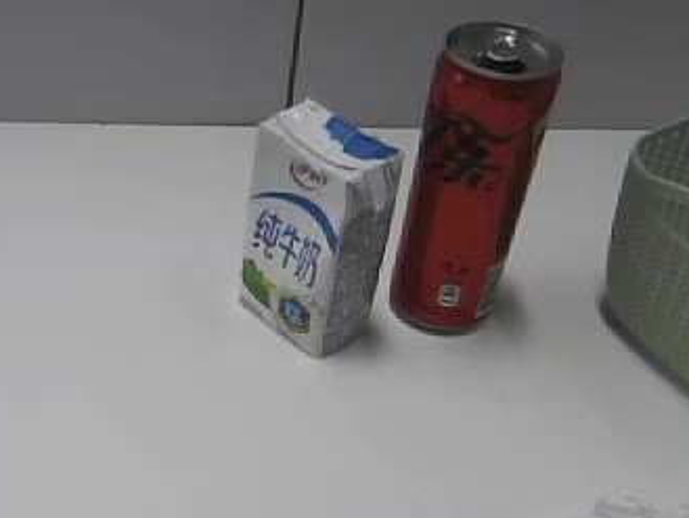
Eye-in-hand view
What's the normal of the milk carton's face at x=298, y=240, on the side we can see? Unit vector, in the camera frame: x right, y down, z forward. (-0.68, 0.34, -0.65)
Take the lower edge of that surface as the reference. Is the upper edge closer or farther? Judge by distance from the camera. Closer.
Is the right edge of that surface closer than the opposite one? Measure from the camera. Yes.
